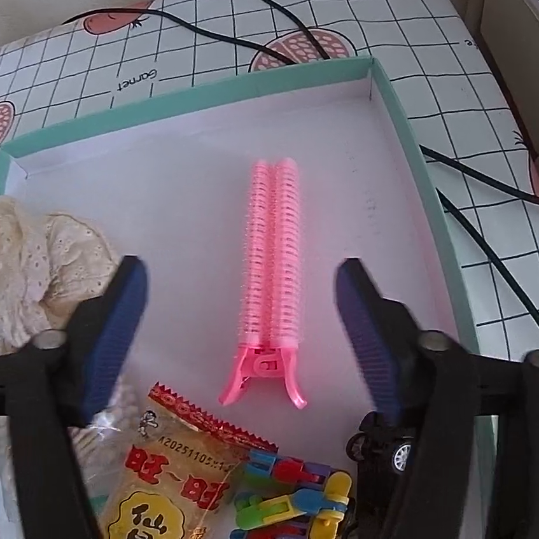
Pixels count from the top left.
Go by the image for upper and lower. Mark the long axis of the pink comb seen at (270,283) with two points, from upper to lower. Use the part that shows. (274,158) and (263,407)
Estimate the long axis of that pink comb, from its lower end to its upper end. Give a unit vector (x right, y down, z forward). (0.04, -0.97, 0.25)
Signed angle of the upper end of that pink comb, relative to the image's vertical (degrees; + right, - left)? 2
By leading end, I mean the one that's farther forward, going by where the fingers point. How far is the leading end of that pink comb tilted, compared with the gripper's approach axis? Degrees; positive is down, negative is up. -45
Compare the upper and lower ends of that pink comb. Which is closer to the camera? Lower.
